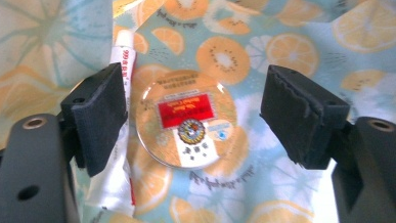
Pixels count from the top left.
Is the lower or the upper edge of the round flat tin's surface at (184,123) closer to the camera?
lower

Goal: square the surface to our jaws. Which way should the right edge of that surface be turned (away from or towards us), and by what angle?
turn it 4 deg towards us

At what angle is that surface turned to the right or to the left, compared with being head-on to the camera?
6 deg right

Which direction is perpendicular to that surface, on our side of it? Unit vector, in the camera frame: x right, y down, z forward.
(0.16, -0.30, -0.94)

